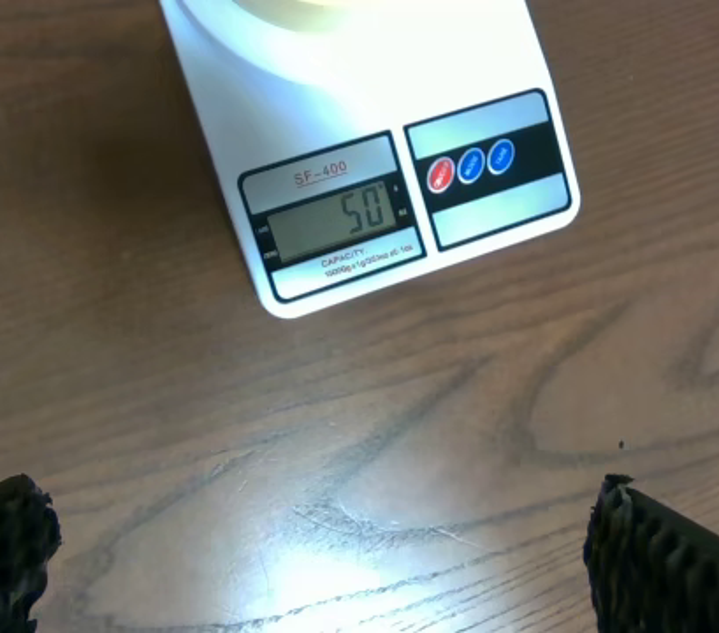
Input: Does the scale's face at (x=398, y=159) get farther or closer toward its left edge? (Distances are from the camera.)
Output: closer
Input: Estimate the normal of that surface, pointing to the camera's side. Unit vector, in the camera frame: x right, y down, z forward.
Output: [0.23, 0.06, -0.97]
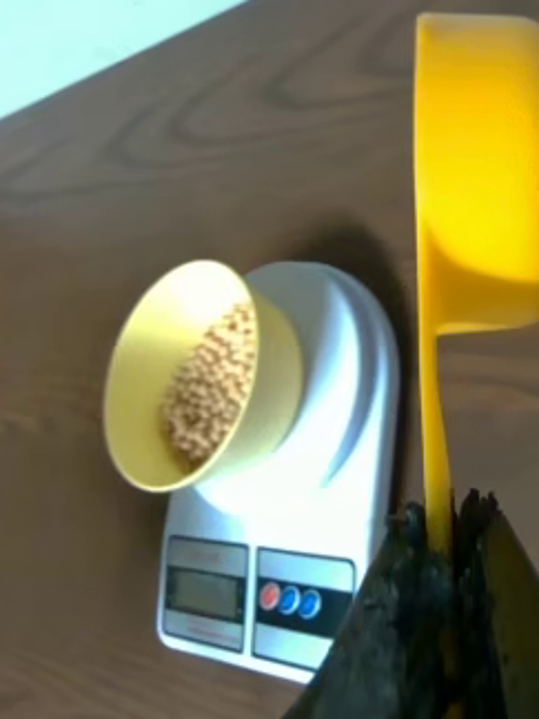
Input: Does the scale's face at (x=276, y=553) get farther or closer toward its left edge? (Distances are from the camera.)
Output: farther
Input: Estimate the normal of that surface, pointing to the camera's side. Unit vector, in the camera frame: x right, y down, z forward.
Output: [-0.71, -0.11, -0.70]
